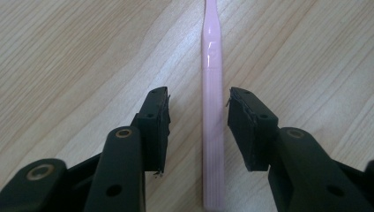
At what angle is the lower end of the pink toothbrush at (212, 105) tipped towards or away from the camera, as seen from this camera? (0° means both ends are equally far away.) towards by 3 degrees
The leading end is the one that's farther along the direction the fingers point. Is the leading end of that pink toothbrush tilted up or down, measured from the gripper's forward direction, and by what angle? up by 71 degrees
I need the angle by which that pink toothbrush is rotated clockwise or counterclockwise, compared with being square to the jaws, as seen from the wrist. 0 degrees
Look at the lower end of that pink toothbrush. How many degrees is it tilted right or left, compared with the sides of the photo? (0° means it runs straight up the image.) 0 degrees
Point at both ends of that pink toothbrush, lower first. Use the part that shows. (213, 210) and (211, 0)
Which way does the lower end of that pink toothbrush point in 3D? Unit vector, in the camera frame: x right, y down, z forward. x=0.00, y=1.00, z=-0.03
